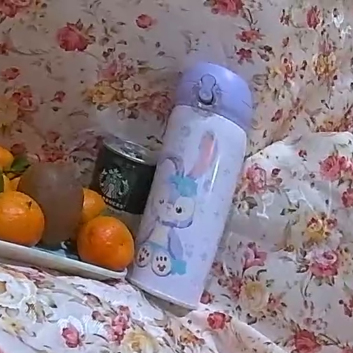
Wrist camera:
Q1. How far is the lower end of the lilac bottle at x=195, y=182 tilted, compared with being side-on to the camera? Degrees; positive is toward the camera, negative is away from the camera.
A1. 8

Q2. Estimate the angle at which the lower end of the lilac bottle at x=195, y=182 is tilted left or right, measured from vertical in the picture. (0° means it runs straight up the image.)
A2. left by 14°

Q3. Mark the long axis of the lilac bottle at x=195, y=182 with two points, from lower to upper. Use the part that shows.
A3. x=160, y=300 and x=220, y=65

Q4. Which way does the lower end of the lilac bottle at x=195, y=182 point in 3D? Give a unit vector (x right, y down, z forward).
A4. x=-0.30, y=0.95, z=-0.12

